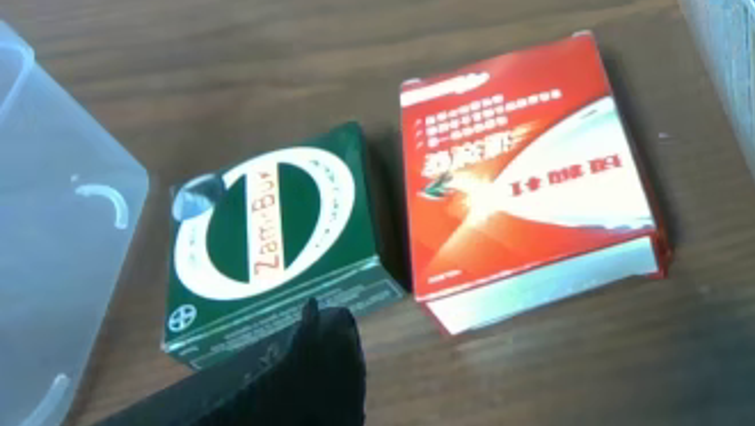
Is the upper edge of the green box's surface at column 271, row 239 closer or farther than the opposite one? Farther
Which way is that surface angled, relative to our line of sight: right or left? Left
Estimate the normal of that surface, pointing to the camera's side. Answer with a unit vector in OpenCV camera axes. (-0.41, -0.54, -0.74)
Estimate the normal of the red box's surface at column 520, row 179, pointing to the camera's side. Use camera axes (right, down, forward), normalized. (-0.39, -0.52, -0.76)
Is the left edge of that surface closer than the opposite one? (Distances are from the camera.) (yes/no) No
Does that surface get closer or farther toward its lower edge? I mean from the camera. Closer
